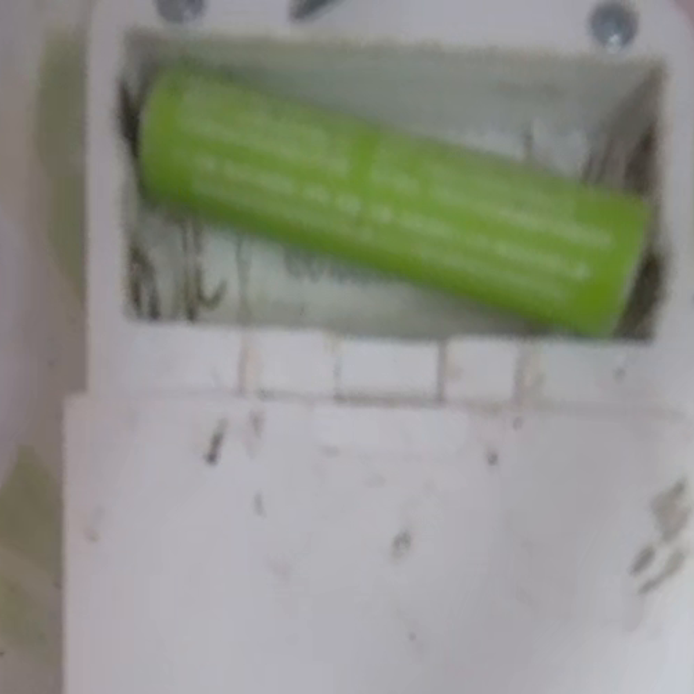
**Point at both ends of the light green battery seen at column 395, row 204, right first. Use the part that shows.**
column 637, row 281 and column 139, row 123

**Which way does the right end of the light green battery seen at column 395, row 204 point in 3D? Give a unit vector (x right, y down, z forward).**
[0.95, 0.26, -0.18]

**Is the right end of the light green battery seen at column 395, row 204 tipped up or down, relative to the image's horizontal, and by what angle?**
down by 18 deg

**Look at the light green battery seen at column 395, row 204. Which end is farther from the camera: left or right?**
left

